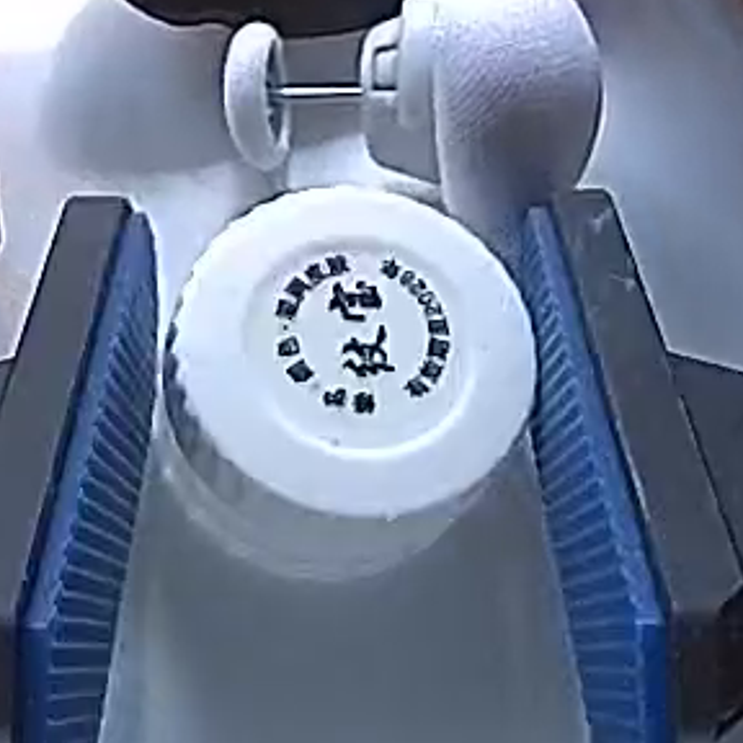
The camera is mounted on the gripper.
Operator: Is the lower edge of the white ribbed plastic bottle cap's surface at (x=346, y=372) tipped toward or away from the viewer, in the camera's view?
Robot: Toward.
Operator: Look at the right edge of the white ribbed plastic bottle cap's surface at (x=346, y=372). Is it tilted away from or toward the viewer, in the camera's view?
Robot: Away.
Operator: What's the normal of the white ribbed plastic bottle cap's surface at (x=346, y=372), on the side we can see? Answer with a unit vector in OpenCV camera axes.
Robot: (0.19, -0.30, -0.93)
